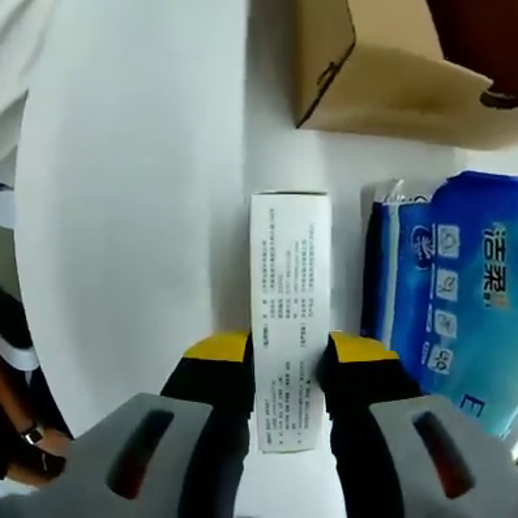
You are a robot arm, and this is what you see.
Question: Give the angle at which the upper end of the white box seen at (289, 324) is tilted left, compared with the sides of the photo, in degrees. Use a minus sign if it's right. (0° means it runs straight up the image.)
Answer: -1

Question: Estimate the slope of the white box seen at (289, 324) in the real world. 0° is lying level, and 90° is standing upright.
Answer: 8°.

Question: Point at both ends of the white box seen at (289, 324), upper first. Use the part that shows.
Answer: (289, 192) and (287, 452)

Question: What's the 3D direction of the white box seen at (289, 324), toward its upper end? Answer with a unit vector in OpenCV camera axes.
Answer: x=0.01, y=-1.00, z=-0.01

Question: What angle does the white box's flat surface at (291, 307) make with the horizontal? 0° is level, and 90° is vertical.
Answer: 10°.

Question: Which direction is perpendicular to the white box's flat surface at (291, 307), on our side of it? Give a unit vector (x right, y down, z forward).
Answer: x=-0.03, y=0.01, z=-1.00

